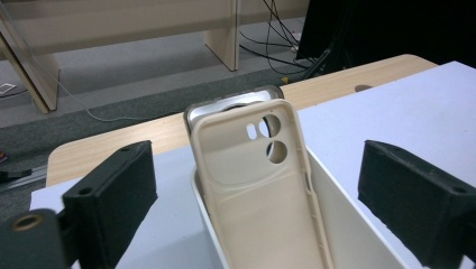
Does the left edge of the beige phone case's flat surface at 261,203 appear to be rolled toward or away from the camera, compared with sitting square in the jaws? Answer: Toward the camera
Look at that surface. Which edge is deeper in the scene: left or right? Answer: The right edge
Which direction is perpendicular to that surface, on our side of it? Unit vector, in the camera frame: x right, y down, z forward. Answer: [0.33, -0.03, -0.94]
